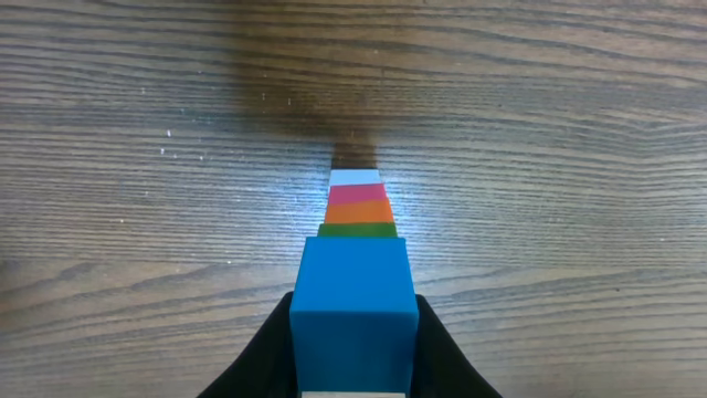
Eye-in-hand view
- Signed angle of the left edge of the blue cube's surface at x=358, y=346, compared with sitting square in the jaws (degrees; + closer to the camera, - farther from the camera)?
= 0
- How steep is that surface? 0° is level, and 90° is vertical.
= 3°.
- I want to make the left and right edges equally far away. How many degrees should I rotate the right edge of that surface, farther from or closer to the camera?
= 0°.
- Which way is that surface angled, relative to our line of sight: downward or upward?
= Downward.
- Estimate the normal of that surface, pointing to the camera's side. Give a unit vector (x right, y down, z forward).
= x=-0.01, y=0.32, z=-0.95
